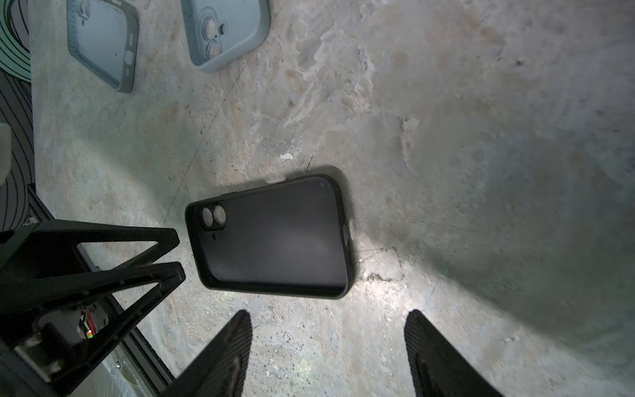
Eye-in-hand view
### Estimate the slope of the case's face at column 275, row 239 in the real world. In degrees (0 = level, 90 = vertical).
1°

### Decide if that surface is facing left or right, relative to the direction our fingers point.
left

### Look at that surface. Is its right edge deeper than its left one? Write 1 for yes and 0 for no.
0

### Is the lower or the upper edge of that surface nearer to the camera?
upper

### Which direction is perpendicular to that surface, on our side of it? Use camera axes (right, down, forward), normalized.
[-0.48, 0.12, -0.87]

